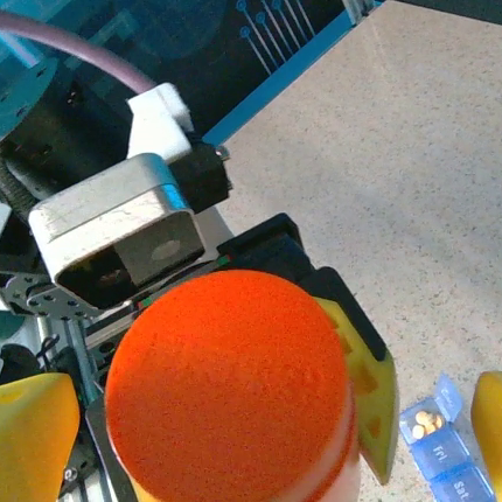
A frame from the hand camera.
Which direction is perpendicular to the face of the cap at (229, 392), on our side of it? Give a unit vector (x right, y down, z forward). (-0.06, -0.59, -0.80)
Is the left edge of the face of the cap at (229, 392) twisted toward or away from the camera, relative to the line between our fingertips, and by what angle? away from the camera by 1 degree
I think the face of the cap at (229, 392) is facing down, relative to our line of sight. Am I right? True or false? false
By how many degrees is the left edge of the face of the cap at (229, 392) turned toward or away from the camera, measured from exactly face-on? away from the camera by 6 degrees
